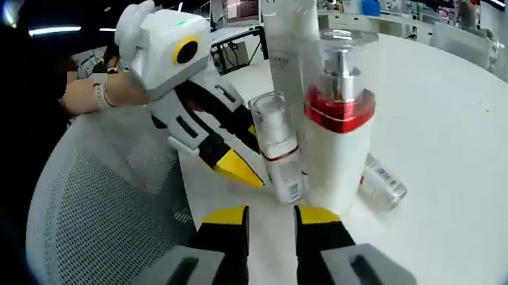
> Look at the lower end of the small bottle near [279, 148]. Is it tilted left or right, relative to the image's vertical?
Right.
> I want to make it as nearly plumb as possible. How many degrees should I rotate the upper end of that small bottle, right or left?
Turn it right by 1 degree.
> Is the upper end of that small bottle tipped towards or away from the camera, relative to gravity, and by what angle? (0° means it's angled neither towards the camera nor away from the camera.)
Away from the camera by 6 degrees.
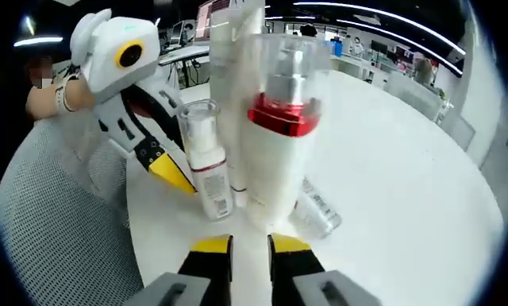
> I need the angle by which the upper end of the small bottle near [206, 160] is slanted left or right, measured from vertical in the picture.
Left by 14 degrees.
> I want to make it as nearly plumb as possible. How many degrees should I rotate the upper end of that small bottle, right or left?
0 degrees.
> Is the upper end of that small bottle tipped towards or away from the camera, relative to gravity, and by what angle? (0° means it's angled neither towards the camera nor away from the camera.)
Away from the camera by 5 degrees.
